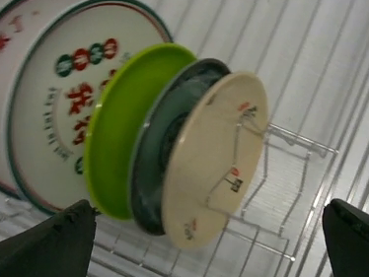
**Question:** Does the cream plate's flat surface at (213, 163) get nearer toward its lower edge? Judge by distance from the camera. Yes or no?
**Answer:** No.

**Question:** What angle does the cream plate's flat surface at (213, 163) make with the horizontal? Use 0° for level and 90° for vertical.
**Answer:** 66 degrees.

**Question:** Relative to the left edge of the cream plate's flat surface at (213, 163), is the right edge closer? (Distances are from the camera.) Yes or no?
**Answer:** No.

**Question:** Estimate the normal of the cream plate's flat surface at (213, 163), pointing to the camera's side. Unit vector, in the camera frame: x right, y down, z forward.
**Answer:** x=0.79, y=0.27, z=-0.55

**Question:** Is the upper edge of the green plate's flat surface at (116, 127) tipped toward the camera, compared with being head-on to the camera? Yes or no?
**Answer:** Yes.

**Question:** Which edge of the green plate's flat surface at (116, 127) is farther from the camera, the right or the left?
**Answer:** The right edge.

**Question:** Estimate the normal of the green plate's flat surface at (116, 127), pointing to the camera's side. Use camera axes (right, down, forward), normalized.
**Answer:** x=0.79, y=0.24, z=-0.57

